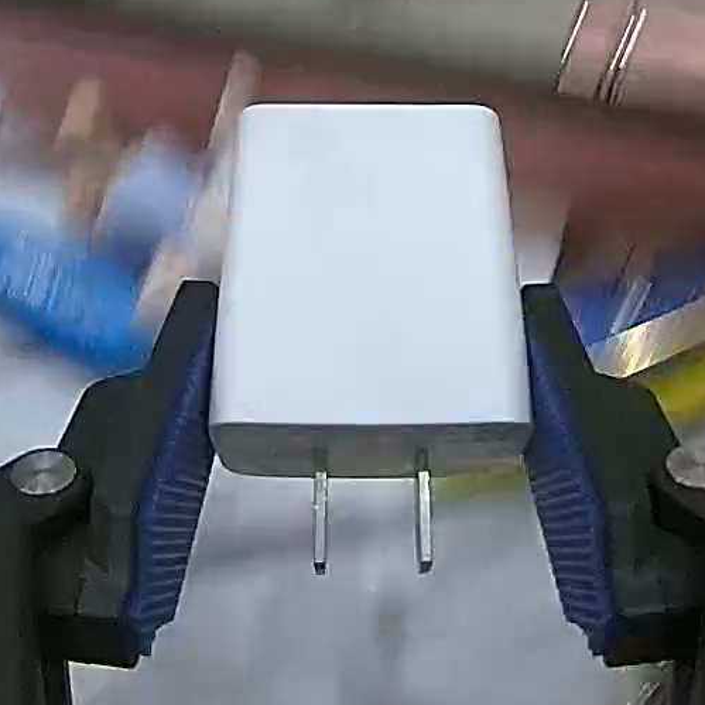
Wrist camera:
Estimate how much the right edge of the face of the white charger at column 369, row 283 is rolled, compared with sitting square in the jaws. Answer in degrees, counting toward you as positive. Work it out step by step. Normal (right, down, forward): [-0.05, -0.40, -0.92]
Line between the fingertips: [1.00, 0.00, -0.01]
Result: 3
